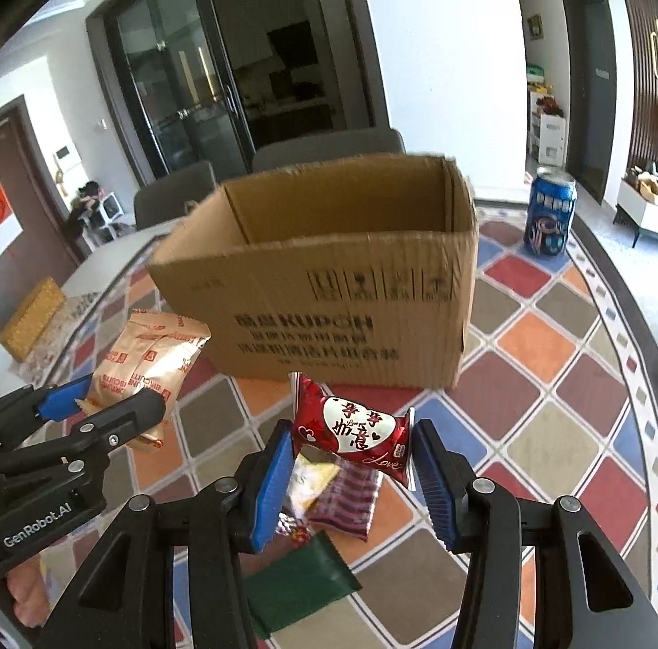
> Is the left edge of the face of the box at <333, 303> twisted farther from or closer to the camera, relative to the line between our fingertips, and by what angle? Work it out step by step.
Normal (right, down, forward): (-0.22, 0.75, -0.63)
Line between the fingertips: (1.00, 0.00, -0.08)
Result: farther from the camera by 10°
